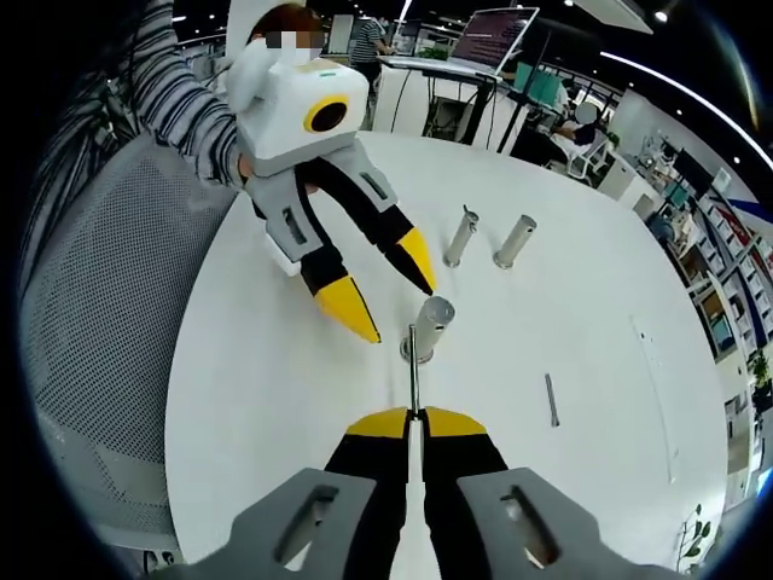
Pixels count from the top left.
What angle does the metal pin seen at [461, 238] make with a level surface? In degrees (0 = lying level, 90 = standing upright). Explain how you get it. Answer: Ends: upper [475, 210]; lower [447, 265]
Axis, lower to upper (right, down, forward): (0.14, -0.55, -0.82)
Up: (0.12, -0.58, -0.81)
Result: 88°
